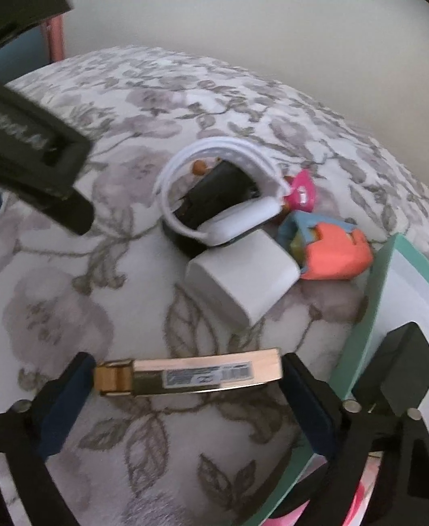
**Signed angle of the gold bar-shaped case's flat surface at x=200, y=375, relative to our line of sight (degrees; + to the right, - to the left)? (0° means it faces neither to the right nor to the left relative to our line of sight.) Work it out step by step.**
Normal (right, down, forward): x=0.18, y=-0.37, z=-0.91
Result: 8

